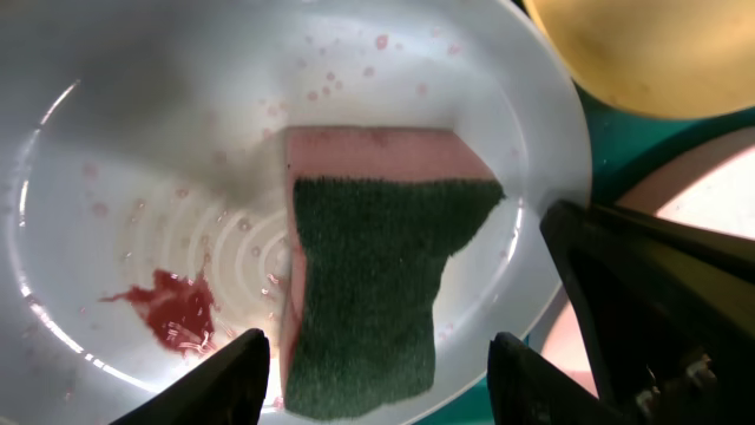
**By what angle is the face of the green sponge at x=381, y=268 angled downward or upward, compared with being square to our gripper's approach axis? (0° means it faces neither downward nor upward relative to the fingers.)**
Downward by 6°

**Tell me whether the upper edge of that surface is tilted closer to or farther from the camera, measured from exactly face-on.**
Closer to the camera

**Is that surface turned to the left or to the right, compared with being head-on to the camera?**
To the right

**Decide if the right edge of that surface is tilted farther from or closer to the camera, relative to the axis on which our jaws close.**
Farther from the camera

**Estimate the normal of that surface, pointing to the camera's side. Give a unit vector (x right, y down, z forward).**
x=0.23, y=0.52, z=-0.82

